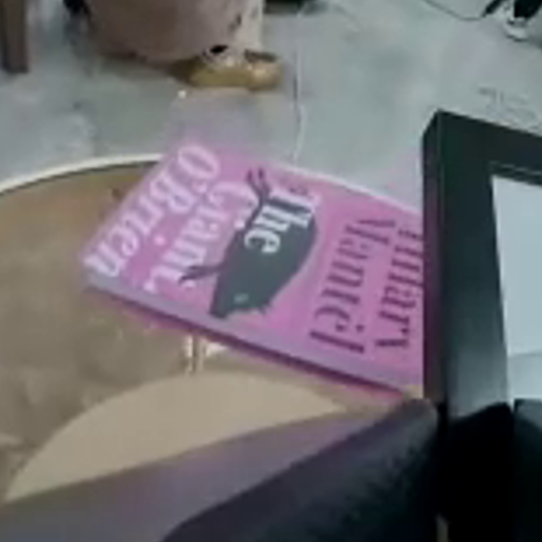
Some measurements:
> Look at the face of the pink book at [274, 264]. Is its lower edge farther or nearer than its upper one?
nearer
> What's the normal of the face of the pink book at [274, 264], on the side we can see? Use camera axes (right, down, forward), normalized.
[0.11, -0.62, -0.77]
